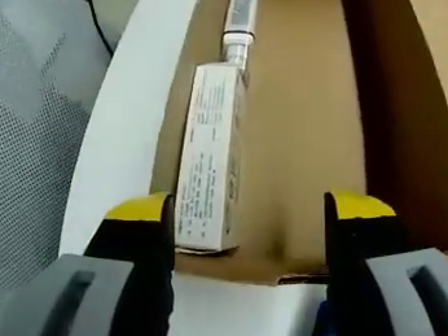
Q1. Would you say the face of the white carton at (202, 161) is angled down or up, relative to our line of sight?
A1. Up.

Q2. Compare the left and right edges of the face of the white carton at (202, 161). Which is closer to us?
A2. Right.

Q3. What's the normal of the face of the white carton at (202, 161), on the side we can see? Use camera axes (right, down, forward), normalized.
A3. (-0.13, -0.24, -0.96)

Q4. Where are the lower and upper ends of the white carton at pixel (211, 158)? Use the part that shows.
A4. (202, 253) and (222, 63)

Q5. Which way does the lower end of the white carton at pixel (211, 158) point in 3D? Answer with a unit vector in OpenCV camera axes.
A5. (-0.09, 0.97, -0.20)

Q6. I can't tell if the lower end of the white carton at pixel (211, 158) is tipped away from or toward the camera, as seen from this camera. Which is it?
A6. Toward.

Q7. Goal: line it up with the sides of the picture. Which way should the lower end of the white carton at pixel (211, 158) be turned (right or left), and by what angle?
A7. Turn it right by 6°.

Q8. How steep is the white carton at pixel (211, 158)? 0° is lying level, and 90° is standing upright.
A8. 2°.

